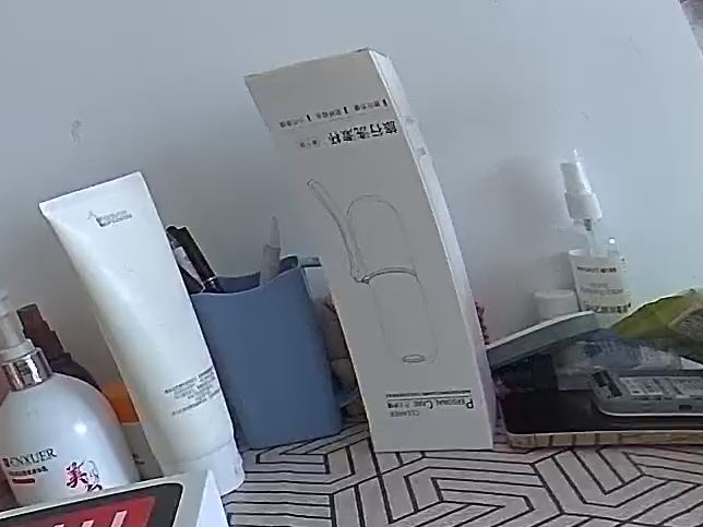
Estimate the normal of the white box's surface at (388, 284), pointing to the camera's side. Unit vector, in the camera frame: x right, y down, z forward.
[-0.20, 0.20, -0.96]
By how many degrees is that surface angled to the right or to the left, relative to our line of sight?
10° left.
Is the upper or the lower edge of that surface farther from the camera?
Lower.
